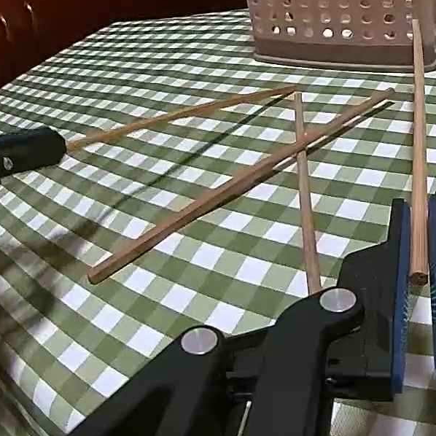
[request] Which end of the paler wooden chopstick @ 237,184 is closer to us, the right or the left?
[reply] Left
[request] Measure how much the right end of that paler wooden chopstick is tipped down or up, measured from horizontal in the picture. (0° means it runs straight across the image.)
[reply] Up by 32 degrees
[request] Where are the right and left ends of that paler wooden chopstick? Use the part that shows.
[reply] 392,89 and 87,278
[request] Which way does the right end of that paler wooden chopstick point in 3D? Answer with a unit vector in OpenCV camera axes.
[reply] x=0.82, y=-0.53, z=0.23
